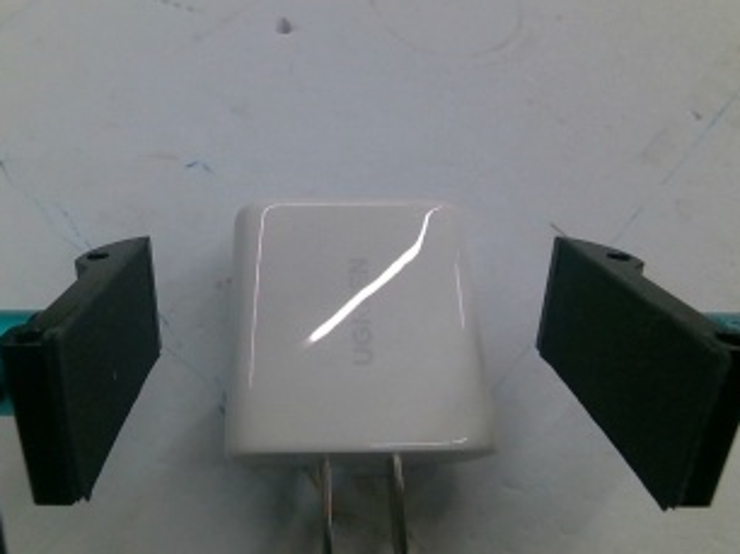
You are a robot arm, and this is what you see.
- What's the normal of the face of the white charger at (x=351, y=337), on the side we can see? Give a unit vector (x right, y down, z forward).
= [0.14, -0.42, -0.90]
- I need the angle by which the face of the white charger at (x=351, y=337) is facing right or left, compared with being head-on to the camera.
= right by 7 deg
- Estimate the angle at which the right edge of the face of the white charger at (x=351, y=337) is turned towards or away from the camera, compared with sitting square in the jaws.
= away from the camera by 1 deg
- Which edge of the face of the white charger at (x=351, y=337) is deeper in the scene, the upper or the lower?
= the upper edge
